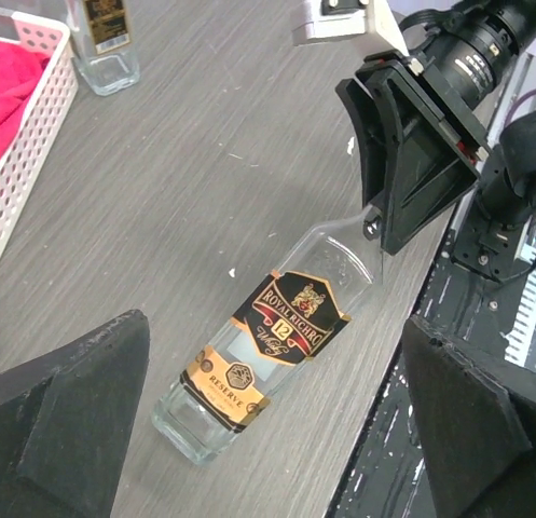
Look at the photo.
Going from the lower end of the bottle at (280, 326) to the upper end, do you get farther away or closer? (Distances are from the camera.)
closer
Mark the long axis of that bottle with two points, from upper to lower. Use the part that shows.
(378, 214) and (175, 445)
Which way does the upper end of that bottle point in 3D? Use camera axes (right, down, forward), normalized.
[0.65, -0.76, -0.08]
